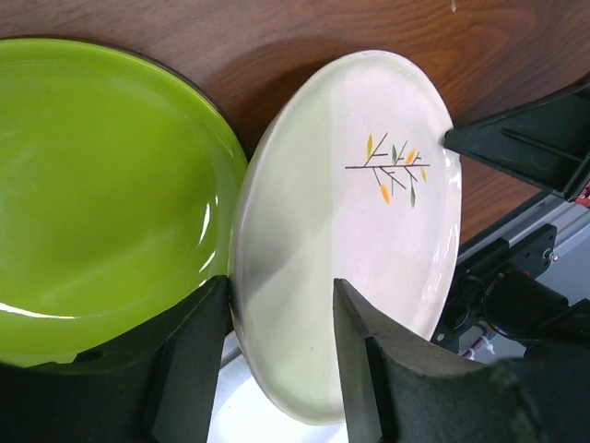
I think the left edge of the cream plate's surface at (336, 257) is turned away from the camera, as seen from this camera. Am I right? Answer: no
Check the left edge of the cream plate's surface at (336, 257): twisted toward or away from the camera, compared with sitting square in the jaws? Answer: toward the camera
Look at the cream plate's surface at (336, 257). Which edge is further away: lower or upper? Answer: the lower edge
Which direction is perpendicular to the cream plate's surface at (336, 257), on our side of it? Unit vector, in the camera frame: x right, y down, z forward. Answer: [0.68, 0.14, -0.72]
